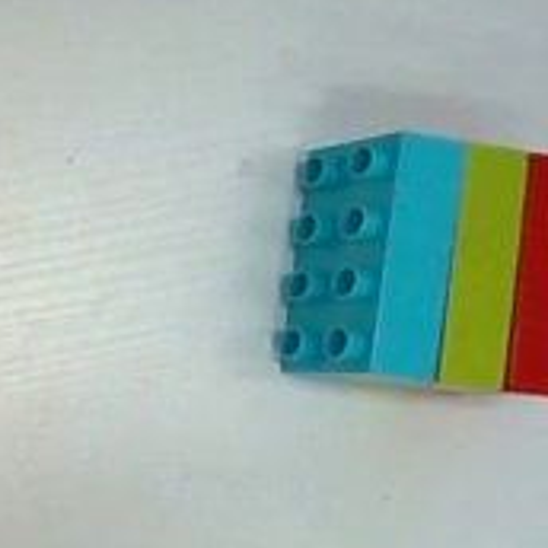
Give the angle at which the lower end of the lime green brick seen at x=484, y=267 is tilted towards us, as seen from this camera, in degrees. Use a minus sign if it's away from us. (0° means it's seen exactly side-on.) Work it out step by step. Ends: lower x=472, y=388; upper x=497, y=144
Axis, upper to lower (right, down, forward): x=-0.07, y=0.99, z=-0.12
Result: 8
